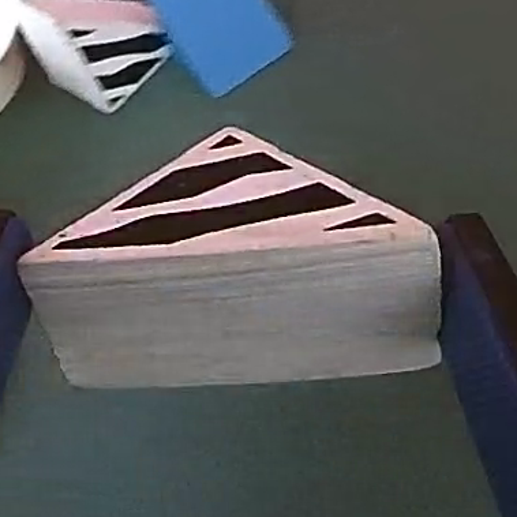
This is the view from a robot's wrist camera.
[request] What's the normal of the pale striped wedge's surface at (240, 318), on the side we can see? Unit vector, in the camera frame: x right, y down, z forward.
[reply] (-0.01, 0.63, -0.77)
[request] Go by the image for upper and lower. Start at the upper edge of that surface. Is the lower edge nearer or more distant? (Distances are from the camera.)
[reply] More distant
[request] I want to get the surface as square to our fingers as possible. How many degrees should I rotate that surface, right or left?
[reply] Turn it 3° right
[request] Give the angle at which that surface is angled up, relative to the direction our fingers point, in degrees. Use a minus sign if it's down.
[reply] -8
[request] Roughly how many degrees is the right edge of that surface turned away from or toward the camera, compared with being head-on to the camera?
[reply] 3° toward
